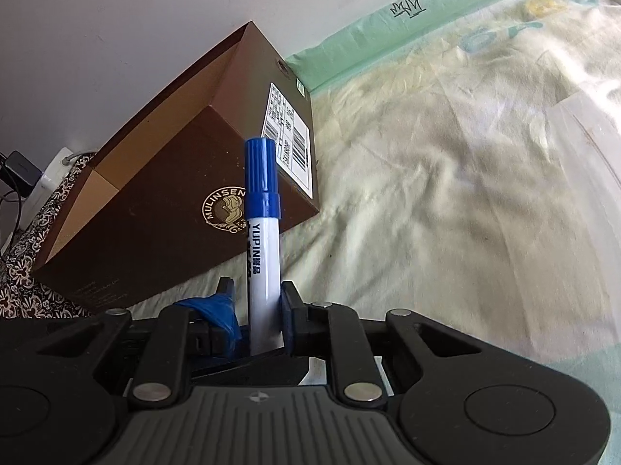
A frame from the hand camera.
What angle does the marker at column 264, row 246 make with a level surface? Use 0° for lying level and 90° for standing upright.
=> 30 degrees
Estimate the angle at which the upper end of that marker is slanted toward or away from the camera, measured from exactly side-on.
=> Away from the camera by 2 degrees
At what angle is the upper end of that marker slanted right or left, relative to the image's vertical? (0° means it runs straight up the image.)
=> Left by 1 degree
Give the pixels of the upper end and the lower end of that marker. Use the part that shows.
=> column 262, row 137 and column 265, row 355
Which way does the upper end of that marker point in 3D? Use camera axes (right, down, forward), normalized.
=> x=-0.03, y=-1.00, z=0.08
